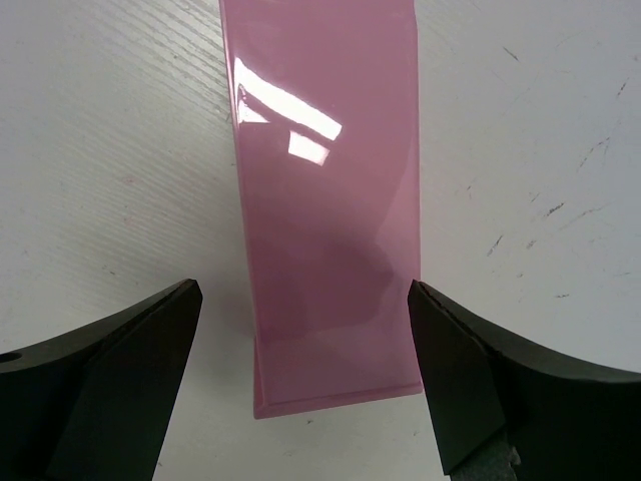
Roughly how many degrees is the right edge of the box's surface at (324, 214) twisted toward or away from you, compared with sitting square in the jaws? 10° away from me.
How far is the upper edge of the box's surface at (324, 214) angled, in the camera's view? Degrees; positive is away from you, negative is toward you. -9
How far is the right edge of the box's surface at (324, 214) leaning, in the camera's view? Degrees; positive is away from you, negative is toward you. 11
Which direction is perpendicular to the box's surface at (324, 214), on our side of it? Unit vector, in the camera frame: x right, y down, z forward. [0.18, 0.22, -0.96]
